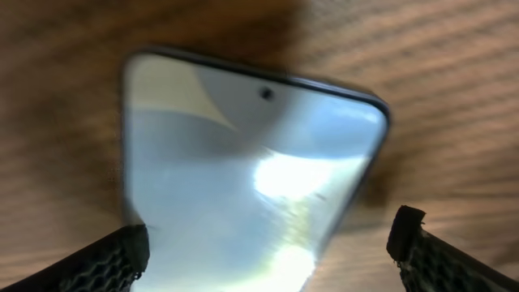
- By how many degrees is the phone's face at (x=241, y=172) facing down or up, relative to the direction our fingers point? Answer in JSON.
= {"direction": "down", "degrees": 5}
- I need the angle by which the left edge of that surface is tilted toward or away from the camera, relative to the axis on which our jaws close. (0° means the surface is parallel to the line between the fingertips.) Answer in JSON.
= {"direction": "toward", "degrees": 3}
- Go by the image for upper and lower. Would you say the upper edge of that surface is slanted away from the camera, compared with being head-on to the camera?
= nope
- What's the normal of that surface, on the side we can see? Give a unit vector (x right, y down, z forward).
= x=0.04, y=0.51, z=-0.86
